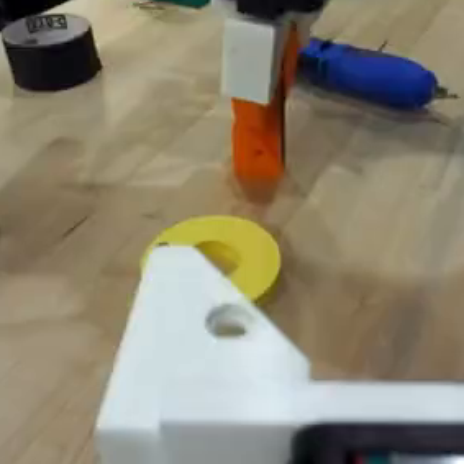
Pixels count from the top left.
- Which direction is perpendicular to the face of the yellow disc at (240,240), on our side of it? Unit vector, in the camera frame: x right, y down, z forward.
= [-0.07, -0.73, -0.68]
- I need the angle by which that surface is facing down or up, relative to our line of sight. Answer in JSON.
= {"direction": "up", "degrees": 46}
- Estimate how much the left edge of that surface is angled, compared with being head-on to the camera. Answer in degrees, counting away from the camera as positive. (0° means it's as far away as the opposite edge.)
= 5
